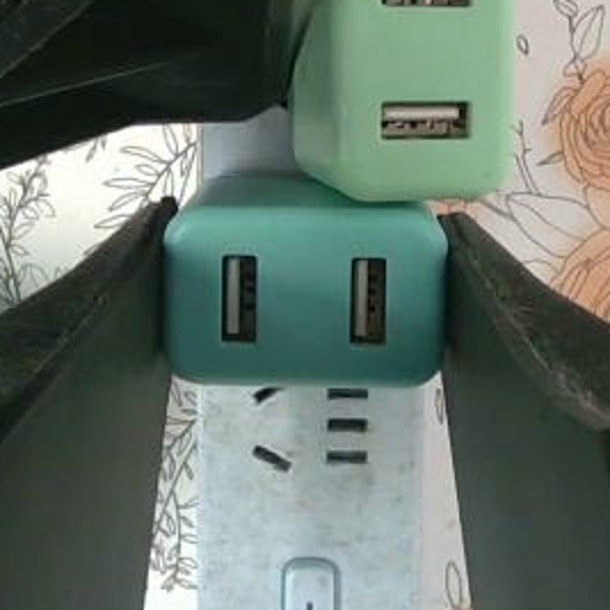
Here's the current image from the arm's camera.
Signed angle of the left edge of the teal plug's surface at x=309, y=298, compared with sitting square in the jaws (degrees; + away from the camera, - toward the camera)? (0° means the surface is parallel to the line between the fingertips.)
-1
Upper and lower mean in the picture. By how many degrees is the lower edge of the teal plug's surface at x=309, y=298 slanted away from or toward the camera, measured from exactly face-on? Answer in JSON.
{"direction": "away", "degrees": 14}
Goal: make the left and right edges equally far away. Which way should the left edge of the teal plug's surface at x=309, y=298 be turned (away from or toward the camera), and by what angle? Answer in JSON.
{"turn": "none", "degrees": 0}
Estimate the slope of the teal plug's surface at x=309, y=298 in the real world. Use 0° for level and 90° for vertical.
2°
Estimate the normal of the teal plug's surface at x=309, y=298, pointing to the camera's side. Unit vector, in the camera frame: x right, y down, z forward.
(0.00, 0.24, -0.97)
